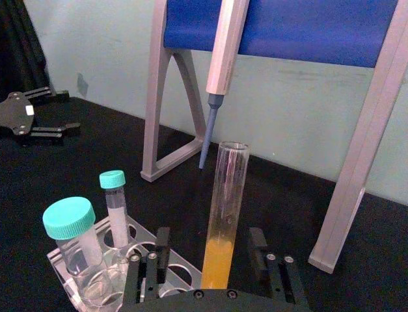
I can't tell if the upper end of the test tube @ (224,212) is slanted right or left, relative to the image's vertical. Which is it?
right
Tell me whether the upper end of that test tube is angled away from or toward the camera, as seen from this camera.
toward the camera
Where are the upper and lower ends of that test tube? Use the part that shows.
(235,142) and (213,290)
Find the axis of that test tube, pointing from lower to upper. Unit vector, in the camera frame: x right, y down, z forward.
(0.10, -0.95, -0.31)
